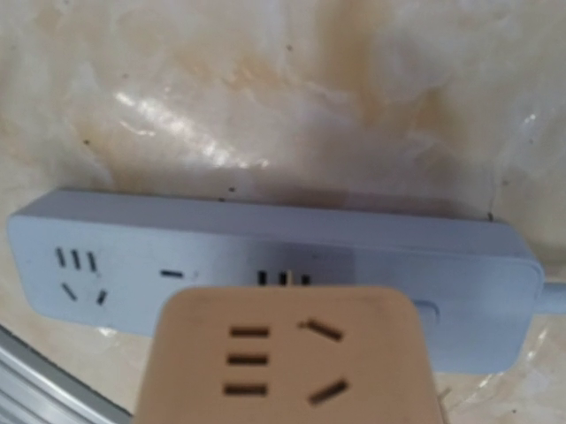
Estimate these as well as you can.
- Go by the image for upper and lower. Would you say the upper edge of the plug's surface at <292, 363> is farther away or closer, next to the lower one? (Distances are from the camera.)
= farther away
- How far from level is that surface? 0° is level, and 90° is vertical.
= 78 degrees
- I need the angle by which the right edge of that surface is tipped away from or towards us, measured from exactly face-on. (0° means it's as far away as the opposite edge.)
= 1 degree away
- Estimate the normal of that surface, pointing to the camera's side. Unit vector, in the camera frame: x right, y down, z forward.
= (0.00, -0.79, -0.61)
